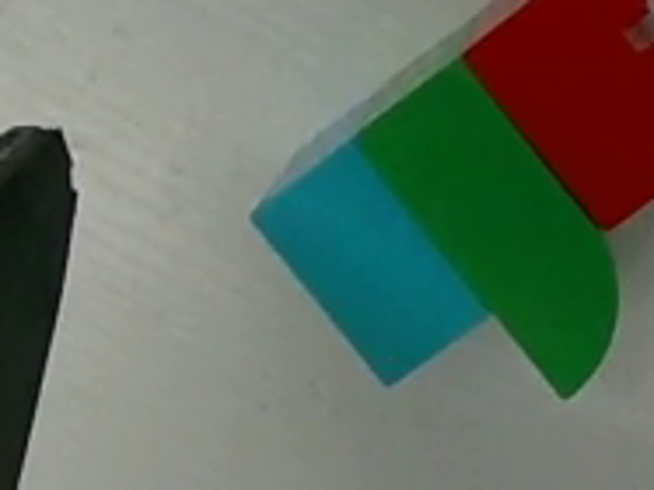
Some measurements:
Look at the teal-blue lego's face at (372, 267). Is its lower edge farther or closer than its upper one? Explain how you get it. Normal (right, down, forward): (-0.23, 0.37, -0.90)
Result: farther
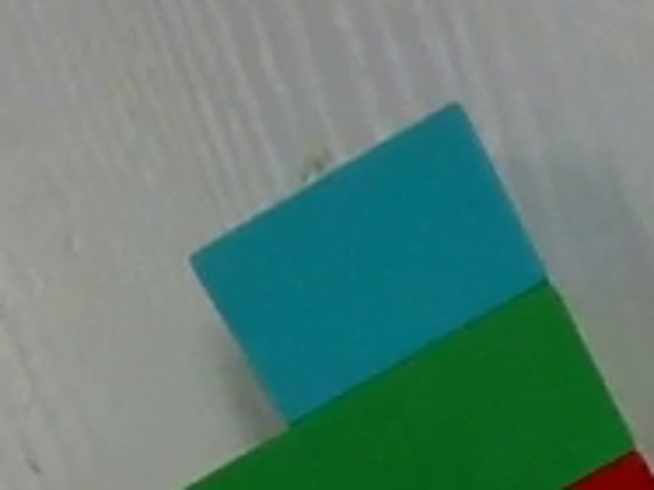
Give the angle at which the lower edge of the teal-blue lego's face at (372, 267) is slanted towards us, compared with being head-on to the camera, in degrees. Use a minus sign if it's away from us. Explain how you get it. Normal (right, down, forward): (-0.17, -0.12, -0.98)
Result: 6
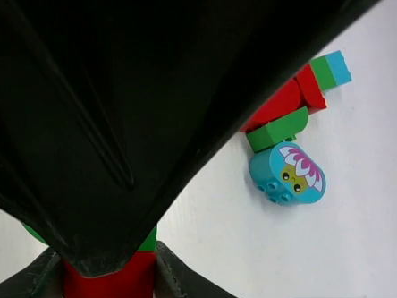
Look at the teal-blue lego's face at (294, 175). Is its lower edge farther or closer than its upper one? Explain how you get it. Normal (right, down, forward): (0.41, -0.21, -0.89)
Result: closer
